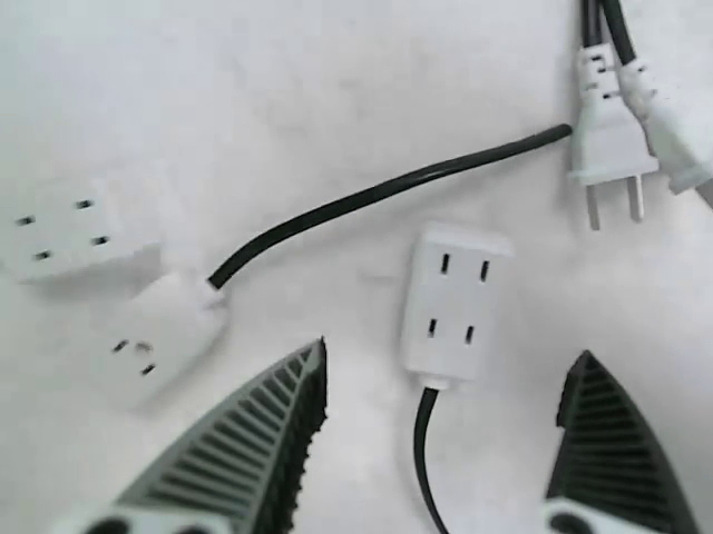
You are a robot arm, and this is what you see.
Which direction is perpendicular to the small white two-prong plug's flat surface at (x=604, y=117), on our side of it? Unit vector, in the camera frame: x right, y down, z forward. [-0.01, 0.37, -0.93]
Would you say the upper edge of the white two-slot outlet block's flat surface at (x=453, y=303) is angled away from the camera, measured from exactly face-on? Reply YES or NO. NO
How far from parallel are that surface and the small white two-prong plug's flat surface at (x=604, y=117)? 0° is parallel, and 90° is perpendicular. 1°
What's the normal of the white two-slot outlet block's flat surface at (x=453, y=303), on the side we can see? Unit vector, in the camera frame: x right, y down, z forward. [0.00, 0.38, -0.92]
